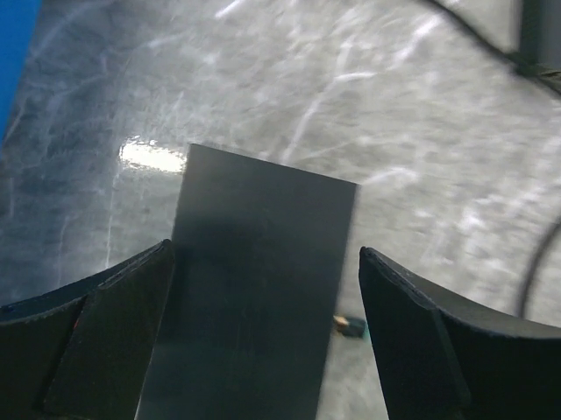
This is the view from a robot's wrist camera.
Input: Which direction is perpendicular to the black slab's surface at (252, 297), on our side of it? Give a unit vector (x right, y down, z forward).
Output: [0.32, -0.01, -0.95]
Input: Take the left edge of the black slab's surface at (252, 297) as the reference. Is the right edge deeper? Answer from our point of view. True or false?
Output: True.
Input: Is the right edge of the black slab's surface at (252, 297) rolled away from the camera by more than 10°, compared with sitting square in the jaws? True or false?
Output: True.
